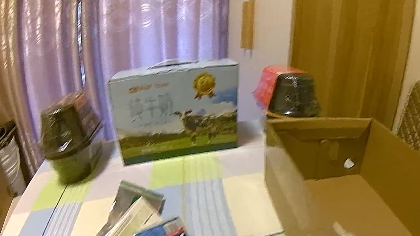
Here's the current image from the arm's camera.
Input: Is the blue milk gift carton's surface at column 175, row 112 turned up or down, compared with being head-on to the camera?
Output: Down.
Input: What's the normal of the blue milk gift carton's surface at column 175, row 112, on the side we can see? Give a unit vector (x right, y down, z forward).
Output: x=0.14, y=0.32, z=-0.94
